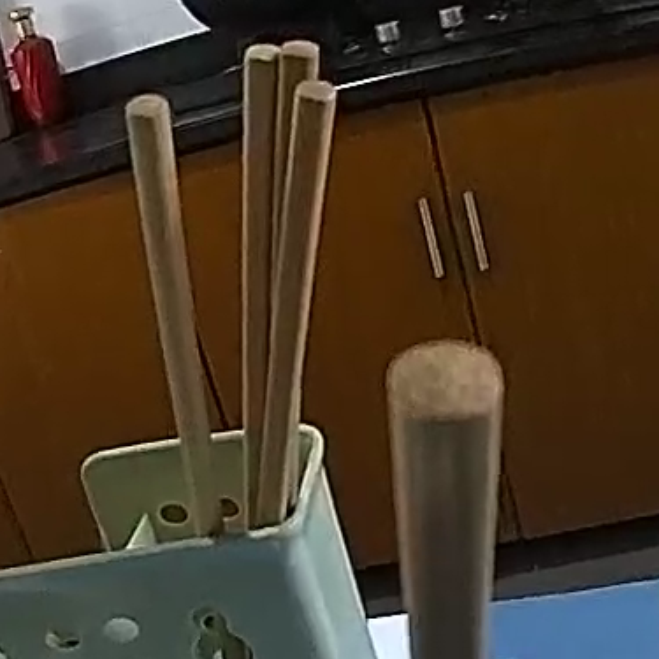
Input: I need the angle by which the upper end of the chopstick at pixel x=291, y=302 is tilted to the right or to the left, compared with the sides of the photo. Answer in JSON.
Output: {"direction": "right", "degrees": 6}
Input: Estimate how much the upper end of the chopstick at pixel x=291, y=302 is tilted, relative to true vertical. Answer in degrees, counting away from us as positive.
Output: -25
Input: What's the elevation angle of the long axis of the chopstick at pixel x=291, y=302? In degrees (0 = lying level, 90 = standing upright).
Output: 61°.
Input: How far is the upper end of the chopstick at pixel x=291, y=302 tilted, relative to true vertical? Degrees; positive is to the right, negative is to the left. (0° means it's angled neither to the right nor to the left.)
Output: 17
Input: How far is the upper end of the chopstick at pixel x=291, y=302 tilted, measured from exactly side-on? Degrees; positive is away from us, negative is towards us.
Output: -41
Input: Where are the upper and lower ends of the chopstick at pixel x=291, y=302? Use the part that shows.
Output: x=316, y=78 and x=272, y=527
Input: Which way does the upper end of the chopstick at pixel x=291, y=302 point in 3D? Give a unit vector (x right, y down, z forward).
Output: (0.10, -0.76, -0.64)
